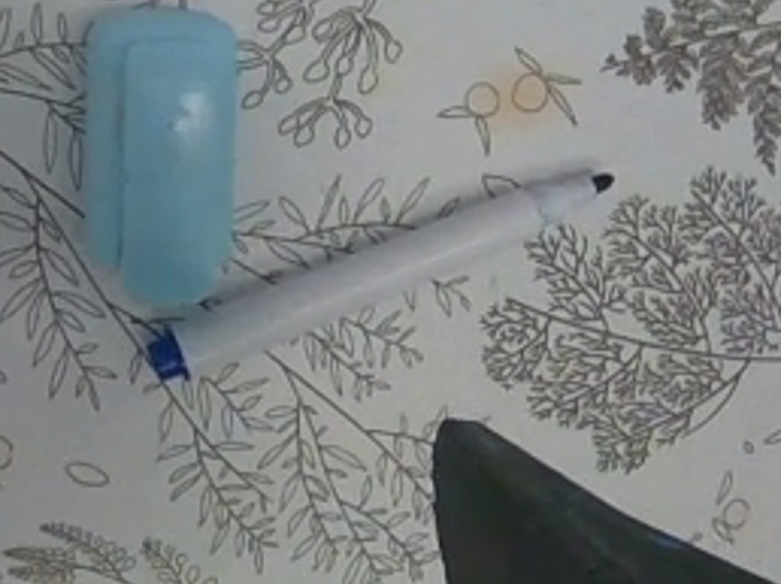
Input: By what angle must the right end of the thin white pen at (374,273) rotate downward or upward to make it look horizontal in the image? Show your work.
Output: Ends: right (610,174); left (152,367)
Result: Turn it 23 degrees down
